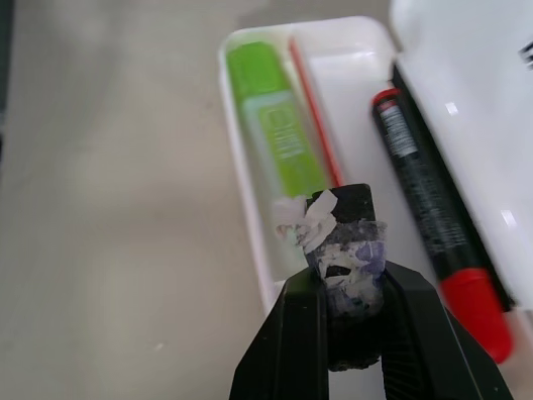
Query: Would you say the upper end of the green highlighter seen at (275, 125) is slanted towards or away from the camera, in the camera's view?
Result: Away from the camera.
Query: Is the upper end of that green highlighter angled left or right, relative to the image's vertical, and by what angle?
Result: Left by 20 deg.
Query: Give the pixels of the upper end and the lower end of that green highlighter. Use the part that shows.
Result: (246, 43) and (301, 199)
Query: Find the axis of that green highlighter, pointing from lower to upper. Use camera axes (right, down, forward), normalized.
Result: [-0.27, -0.86, 0.44]
